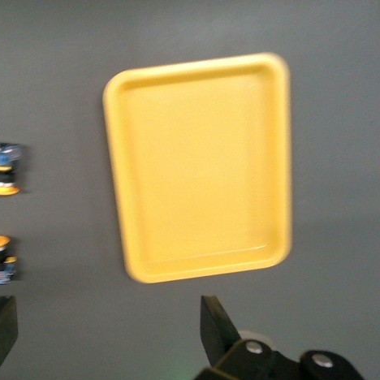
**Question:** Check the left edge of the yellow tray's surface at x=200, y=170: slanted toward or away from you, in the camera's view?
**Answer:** toward

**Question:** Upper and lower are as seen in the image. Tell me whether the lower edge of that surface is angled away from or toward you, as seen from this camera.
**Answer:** away

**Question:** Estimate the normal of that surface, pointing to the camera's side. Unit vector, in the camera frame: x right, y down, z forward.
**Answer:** (0.21, 0.22, -0.95)

